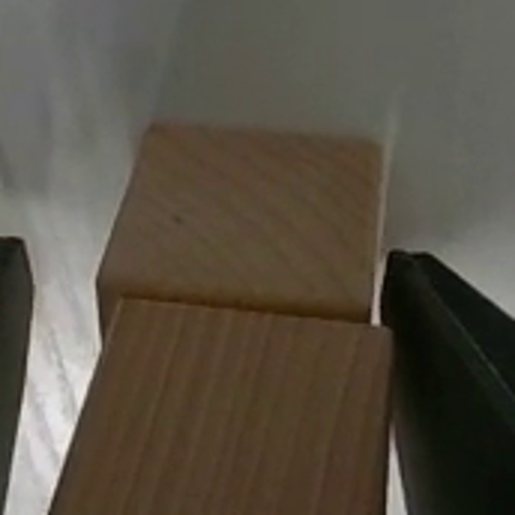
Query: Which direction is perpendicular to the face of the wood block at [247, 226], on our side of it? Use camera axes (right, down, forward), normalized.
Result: [0.03, -0.73, -0.68]
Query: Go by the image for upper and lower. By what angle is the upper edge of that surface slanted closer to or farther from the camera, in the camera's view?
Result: farther by 48 degrees
